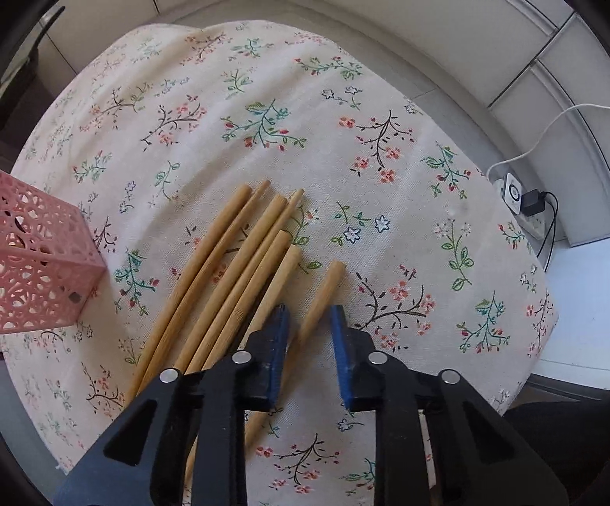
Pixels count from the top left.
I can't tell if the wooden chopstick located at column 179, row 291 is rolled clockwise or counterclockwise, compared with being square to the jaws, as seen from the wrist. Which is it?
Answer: clockwise
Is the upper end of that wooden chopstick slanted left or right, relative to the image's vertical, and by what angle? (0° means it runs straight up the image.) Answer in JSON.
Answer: {"direction": "right", "degrees": 29}
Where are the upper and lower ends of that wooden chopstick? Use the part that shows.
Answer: column 248, row 185 and column 127, row 403
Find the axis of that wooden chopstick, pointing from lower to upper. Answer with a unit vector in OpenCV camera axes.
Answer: [0.53, -0.83, 0.15]
